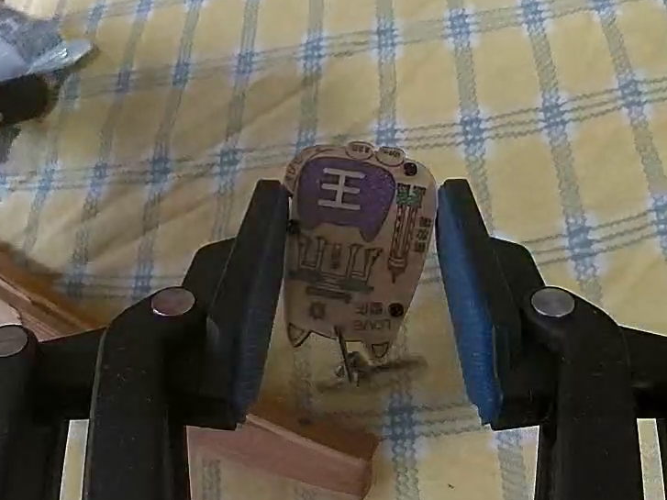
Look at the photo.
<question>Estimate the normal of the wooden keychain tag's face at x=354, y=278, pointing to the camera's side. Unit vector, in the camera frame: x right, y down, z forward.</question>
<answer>[0.00, 0.20, -0.98]</answer>
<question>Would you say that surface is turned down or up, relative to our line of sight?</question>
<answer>down</answer>
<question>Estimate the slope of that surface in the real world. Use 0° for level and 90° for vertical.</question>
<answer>33 deg</answer>
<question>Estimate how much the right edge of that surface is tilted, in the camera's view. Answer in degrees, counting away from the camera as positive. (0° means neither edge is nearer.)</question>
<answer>2</answer>
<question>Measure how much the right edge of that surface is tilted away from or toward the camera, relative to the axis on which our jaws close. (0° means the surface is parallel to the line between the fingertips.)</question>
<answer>away by 3 deg</answer>
